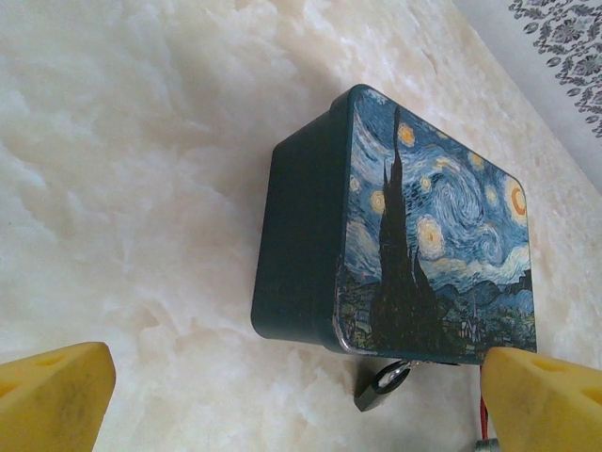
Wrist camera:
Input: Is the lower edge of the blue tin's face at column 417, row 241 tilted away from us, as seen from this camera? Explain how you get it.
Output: Normal (right, down, forward): [0.58, -0.18, -0.80]
Result: no
